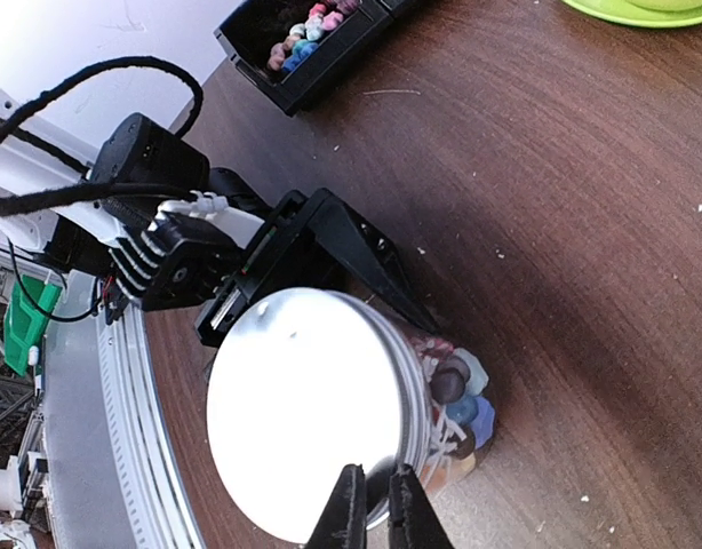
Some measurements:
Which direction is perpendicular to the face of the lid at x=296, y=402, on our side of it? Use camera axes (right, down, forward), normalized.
(-0.55, -0.28, -0.78)
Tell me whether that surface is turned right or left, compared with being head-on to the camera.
left
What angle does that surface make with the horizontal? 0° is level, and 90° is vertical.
1°
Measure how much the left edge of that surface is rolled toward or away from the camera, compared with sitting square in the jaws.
away by 30°
